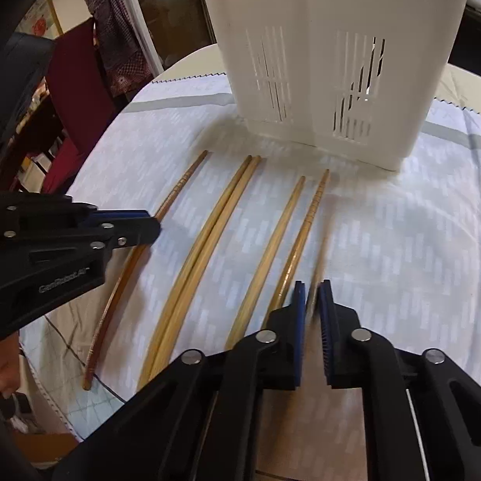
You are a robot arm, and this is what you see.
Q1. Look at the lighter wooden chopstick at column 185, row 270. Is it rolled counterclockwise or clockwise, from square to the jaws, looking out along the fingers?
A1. clockwise

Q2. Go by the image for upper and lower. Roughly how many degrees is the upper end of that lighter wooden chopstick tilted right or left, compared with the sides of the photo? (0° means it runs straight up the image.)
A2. right by 25°

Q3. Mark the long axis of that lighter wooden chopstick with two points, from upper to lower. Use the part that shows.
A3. column 251, row 156 and column 139, row 391

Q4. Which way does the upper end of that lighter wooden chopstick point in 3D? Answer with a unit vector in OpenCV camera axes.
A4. [0.44, -0.86, 0.25]

